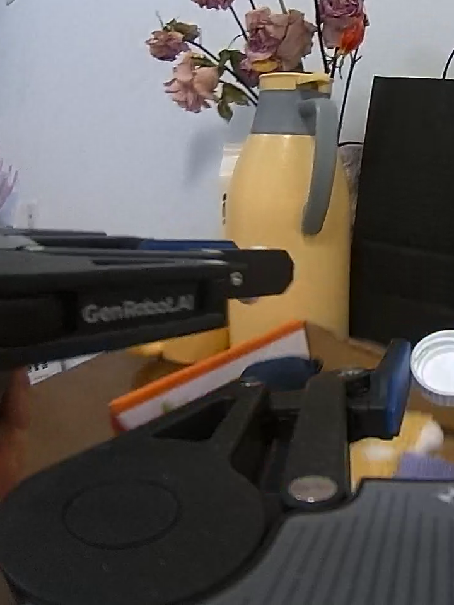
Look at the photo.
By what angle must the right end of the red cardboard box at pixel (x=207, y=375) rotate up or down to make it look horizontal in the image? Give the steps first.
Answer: Ends: right (x=306, y=328); left (x=109, y=420)
Result: Turn it 25 deg down
